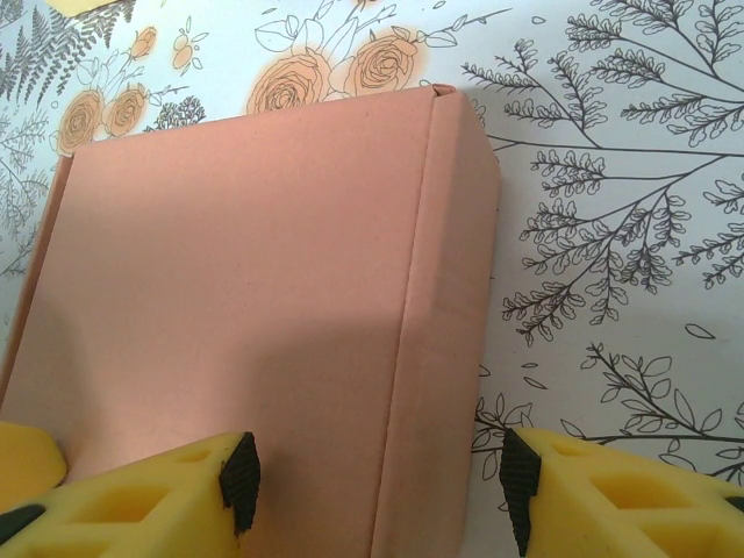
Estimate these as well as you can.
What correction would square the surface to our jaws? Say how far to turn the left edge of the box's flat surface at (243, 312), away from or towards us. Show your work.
Normal (right, down, forward): x=-0.44, y=-0.22, z=-0.87
Line between the fingertips: x=1.00, y=-0.02, z=-0.01
Result: turn it towards us by 25°
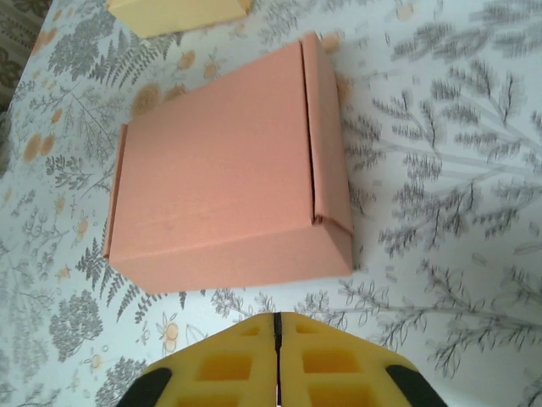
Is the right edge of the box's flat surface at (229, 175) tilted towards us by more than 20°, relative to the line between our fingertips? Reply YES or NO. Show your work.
Normal (right, down, forward): x=-0.51, y=-0.27, z=-0.81
Line between the fingertips: x=1.00, y=-0.02, z=-0.01
Result: YES
